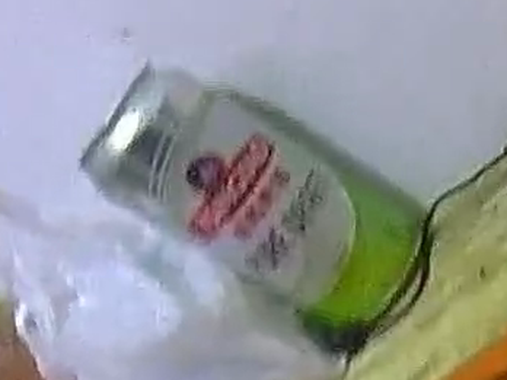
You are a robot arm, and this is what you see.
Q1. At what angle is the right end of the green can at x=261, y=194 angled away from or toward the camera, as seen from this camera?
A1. Away from the camera by 10 degrees.

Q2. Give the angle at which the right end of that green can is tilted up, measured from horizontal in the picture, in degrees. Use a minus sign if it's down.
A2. -32

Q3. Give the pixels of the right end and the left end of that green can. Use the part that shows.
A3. x=409, y=289 and x=113, y=105

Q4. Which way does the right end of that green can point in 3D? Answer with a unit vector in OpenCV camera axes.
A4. x=0.82, y=0.55, z=0.17

